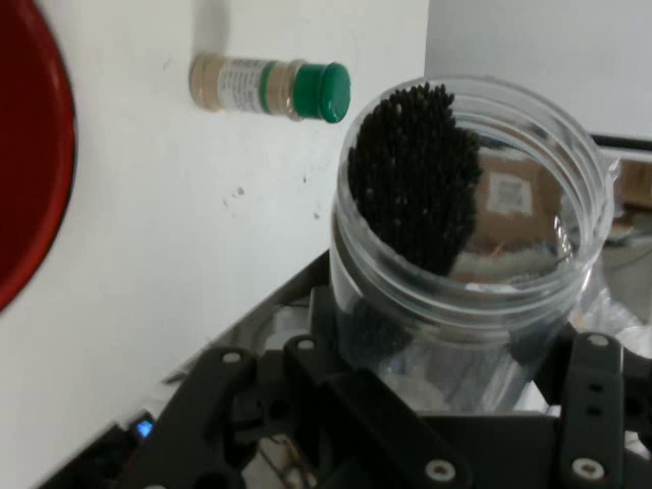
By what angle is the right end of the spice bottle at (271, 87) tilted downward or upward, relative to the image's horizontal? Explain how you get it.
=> Ends: right (350, 97); left (190, 78)
Result: down by 7°
